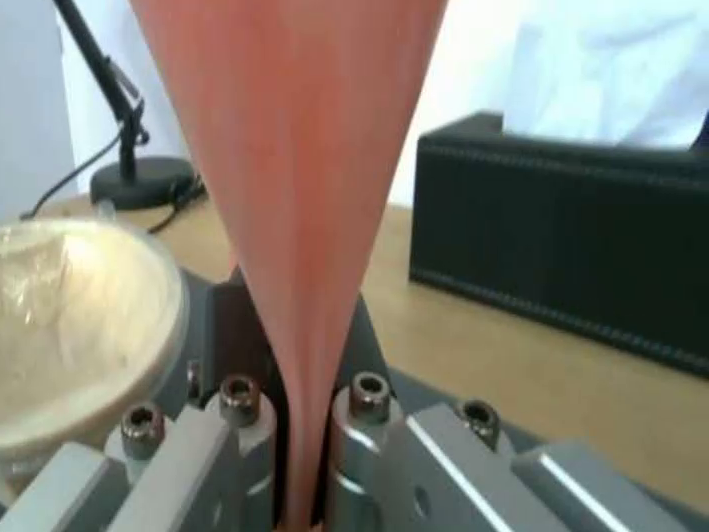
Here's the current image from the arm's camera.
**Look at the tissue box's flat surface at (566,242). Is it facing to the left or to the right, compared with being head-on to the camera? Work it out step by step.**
Normal (right, down, forward): [-0.54, 0.21, -0.81]
Result: left

